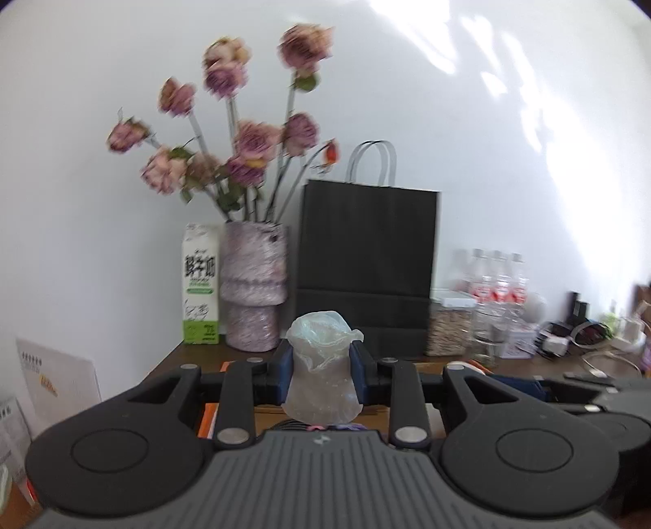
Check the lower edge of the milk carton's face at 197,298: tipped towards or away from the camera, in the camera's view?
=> Away.
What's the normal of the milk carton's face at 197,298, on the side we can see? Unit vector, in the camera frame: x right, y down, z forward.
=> (0.31, 0.09, -0.95)
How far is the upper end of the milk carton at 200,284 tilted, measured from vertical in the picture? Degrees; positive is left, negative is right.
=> 0
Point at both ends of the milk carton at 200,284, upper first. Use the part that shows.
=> 202,224 and 201,343
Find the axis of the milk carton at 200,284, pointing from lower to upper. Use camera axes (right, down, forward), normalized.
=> (0.06, -1.00, -0.06)
